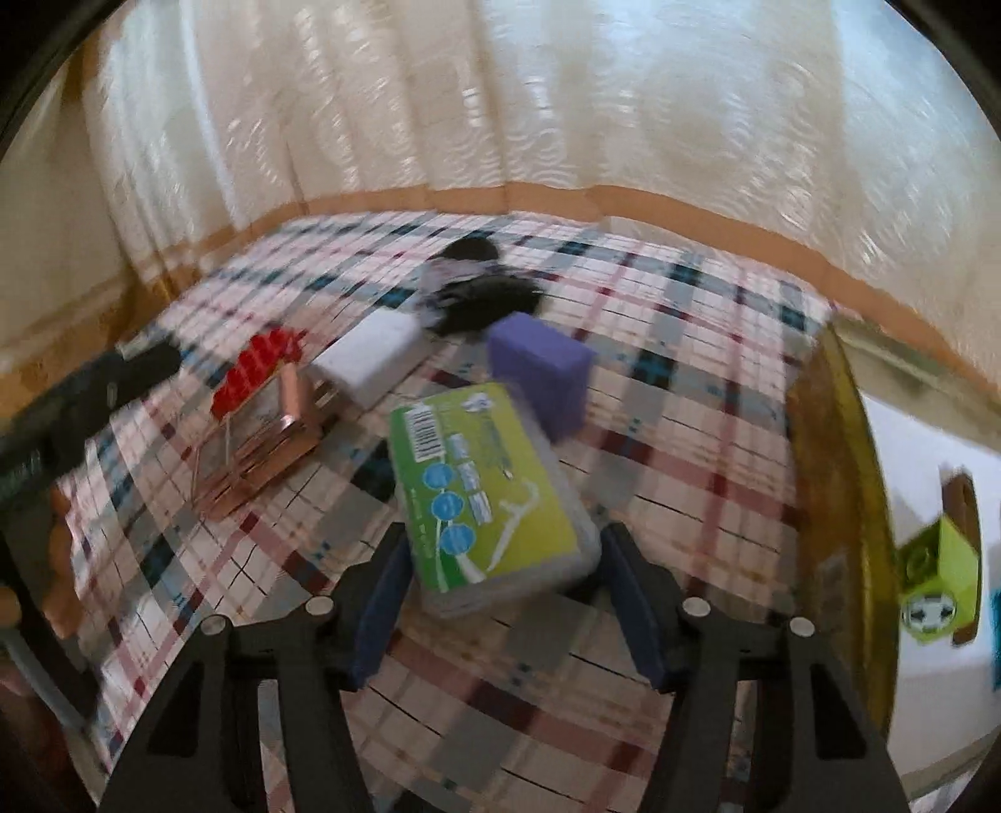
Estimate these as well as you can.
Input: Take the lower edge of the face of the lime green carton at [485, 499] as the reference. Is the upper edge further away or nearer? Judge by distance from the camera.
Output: Further away
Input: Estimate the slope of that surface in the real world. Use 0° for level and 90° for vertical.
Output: 1°
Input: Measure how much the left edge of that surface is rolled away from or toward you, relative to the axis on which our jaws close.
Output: Away by 5°
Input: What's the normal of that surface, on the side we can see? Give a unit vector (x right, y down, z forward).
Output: x=-0.09, y=-0.66, z=-0.74
